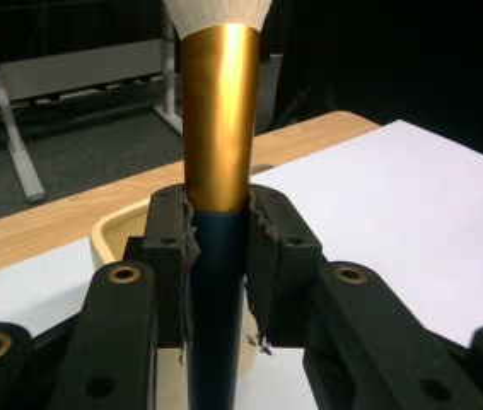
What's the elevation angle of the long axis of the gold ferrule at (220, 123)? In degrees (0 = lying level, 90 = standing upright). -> 67 degrees.
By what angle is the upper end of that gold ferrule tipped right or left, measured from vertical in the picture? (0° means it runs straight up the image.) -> 1 degree right.
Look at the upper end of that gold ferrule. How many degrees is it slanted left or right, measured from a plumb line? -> 4 degrees left.
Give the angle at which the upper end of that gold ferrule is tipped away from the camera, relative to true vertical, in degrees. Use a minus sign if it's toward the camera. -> 23
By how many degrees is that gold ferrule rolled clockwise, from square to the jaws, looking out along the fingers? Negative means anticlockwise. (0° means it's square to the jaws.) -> 0
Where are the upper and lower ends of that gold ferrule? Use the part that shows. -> (222, 24) and (218, 212)
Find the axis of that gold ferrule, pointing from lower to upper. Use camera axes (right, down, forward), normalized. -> (0.04, -0.96, -0.28)
